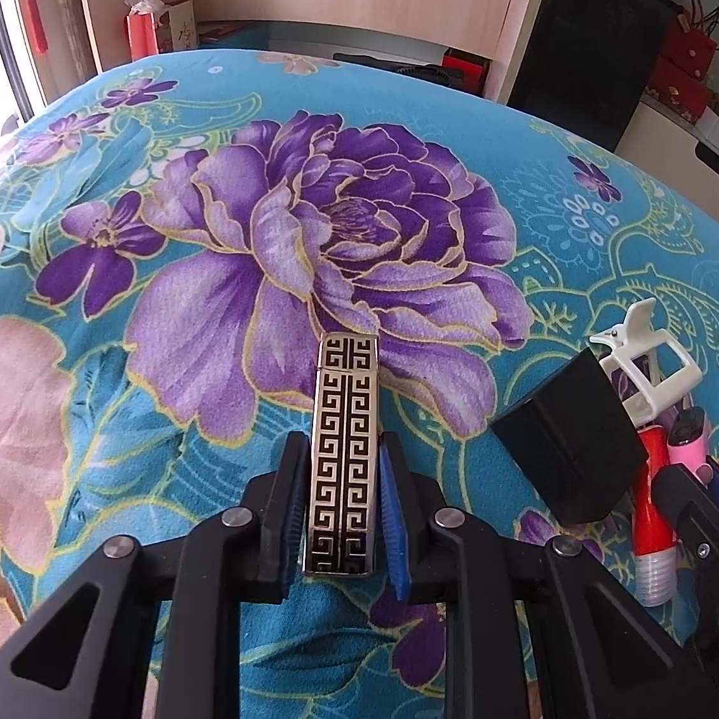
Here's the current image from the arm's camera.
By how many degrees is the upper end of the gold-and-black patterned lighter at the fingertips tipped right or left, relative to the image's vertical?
right by 2°

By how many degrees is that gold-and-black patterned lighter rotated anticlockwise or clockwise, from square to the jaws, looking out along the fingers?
clockwise by 3°

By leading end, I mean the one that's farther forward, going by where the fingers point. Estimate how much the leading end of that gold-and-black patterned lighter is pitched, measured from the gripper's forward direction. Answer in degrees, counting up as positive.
47

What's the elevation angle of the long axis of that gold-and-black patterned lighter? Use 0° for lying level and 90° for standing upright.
2°

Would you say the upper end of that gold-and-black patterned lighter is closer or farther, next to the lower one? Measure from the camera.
farther

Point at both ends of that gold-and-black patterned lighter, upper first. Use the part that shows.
x=346, y=332 and x=338, y=576

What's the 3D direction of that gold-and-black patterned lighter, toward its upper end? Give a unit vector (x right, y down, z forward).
[0.01, -0.90, 0.43]

